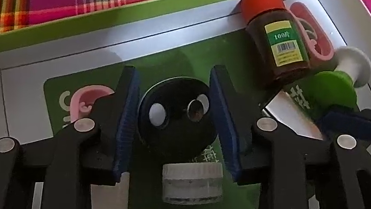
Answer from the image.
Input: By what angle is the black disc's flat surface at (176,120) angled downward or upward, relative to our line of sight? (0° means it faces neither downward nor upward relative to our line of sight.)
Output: 6 deg downward
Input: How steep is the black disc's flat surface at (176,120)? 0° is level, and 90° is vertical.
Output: 17 deg
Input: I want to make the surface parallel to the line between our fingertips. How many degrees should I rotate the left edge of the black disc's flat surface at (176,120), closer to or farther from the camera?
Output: turn it 12 deg farther from the camera
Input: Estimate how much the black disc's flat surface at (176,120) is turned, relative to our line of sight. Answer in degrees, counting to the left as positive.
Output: -14
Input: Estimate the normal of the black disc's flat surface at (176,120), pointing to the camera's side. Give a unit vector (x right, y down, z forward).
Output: (0.26, 0.04, -0.96)
